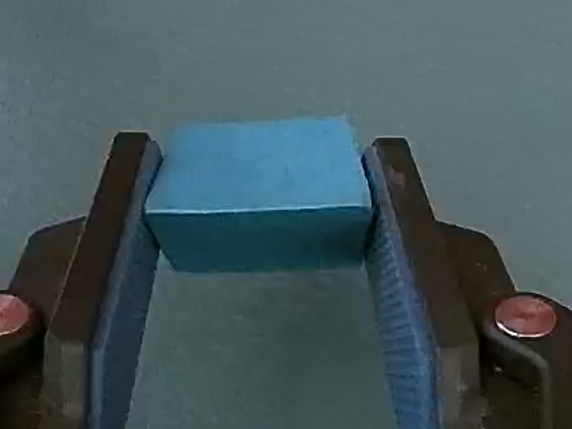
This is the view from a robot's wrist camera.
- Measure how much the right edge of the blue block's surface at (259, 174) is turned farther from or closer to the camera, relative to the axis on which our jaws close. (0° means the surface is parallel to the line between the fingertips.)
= closer to the camera by 4°
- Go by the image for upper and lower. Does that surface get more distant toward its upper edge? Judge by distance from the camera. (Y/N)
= Y
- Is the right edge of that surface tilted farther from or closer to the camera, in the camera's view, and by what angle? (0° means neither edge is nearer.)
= closer to the camera by 6°
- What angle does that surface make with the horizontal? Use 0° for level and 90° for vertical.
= 27°
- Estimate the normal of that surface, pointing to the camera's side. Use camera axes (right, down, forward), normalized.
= x=-0.04, y=-0.79, z=-0.61
